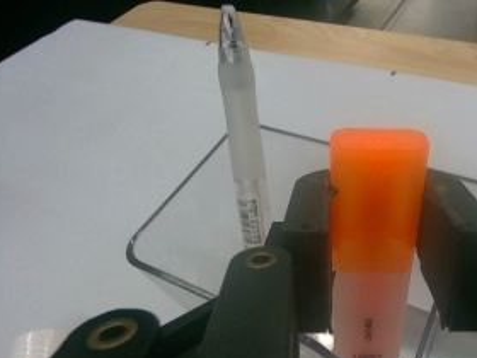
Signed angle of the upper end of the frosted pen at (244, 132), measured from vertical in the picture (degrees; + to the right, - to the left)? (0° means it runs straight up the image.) -7
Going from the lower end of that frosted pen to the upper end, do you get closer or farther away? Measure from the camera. closer
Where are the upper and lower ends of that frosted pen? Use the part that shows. (228, 5) and (258, 245)
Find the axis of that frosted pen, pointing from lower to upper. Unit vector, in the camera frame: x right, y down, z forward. [-0.12, -0.94, -0.33]
